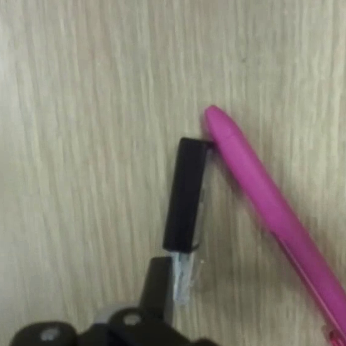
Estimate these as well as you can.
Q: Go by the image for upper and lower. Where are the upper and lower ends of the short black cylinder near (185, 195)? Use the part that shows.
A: (194, 137) and (176, 253)
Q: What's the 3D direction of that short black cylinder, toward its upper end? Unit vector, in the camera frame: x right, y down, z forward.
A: (0.15, -0.99, -0.06)
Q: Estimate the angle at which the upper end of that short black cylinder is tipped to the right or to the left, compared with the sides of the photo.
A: right by 9°
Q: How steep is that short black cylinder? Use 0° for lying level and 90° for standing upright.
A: 3°
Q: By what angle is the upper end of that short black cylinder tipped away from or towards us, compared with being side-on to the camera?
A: towards by 6°
